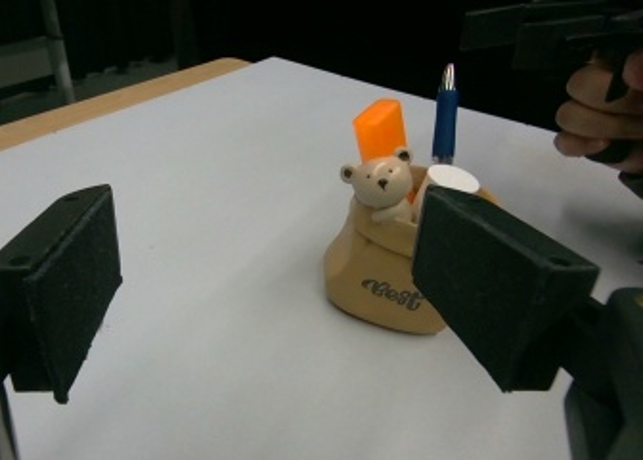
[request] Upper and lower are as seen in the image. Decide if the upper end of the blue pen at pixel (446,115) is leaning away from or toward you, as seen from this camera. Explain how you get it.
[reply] Ends: upper (450,64); lower (442,163)
Axis, lower to upper (right, down, forward): x=0.10, y=-0.99, z=0.07
Result: Away from me
